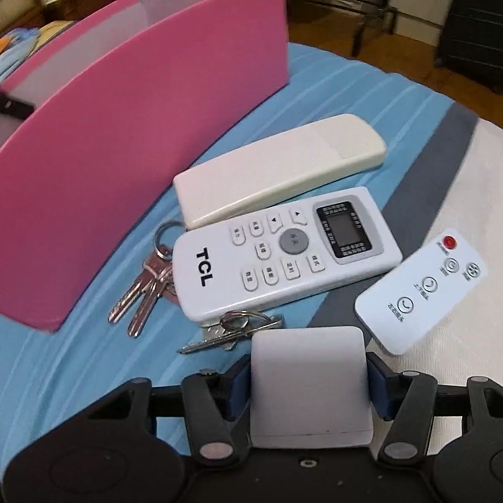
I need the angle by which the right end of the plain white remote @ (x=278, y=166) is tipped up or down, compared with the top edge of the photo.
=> Up by 21 degrees
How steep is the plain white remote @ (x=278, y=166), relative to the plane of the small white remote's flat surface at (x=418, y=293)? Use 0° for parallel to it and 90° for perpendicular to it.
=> 1 degree
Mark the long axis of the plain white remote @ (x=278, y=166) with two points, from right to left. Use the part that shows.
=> (x=382, y=133) and (x=179, y=210)
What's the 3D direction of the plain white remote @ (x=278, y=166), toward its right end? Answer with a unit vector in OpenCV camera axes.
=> (0.91, -0.41, 0.05)
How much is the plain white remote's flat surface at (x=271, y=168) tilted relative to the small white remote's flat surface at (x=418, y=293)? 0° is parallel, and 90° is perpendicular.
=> 2 degrees
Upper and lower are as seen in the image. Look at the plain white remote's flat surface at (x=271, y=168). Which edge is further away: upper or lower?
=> Upper
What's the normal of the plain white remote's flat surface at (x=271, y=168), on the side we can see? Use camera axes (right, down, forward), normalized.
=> (-0.18, -0.49, -0.85)
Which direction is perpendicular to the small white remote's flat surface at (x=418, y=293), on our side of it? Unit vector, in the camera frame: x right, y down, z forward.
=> (-0.14, -0.48, -0.87)
